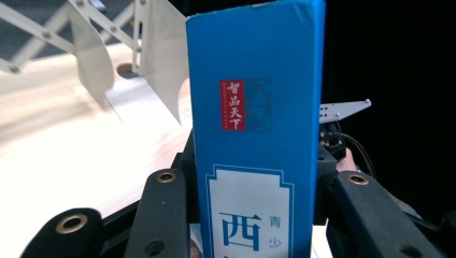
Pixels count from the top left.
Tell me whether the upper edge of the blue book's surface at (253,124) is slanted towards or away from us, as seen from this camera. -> Towards us.
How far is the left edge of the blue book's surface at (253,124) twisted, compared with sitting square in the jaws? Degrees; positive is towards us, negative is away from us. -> -15
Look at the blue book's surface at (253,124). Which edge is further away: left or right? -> The left edge.
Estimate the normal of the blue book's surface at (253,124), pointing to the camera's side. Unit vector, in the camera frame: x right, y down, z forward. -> x=-0.26, y=0.21, z=-0.94
